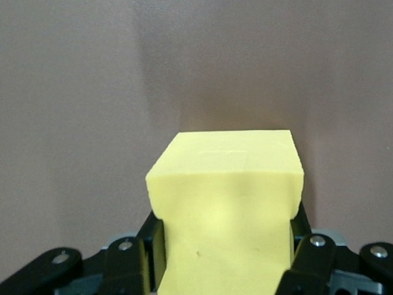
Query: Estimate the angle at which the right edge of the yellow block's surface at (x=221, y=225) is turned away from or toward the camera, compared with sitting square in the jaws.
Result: Toward by 1 degree.
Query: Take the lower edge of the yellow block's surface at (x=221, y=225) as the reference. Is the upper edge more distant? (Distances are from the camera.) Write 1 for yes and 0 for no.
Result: 0
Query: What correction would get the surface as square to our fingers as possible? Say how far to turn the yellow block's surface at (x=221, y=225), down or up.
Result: 0 degrees.
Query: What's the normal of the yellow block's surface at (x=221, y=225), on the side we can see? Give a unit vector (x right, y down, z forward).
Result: x=-0.17, y=0.28, z=-0.94
